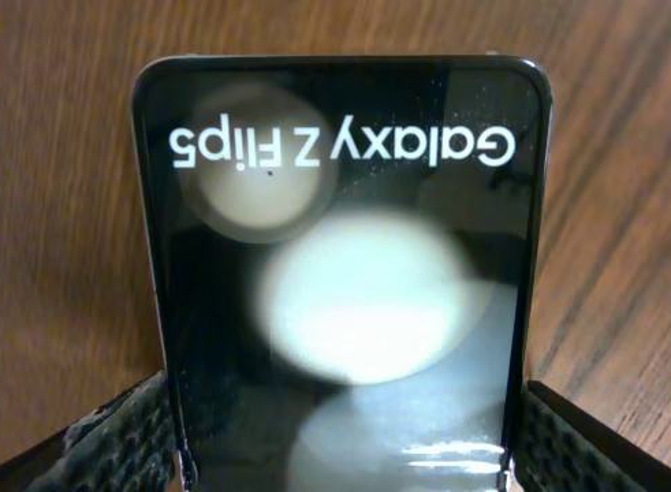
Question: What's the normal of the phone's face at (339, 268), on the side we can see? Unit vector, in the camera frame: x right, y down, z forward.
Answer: x=-0.03, y=0.27, z=-0.96

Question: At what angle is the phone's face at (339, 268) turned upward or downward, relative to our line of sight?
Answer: Down by 19°

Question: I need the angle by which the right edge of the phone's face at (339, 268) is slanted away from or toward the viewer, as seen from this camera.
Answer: Toward by 1°

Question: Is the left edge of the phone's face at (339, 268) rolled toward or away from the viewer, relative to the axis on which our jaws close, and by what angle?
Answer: Toward by 1°

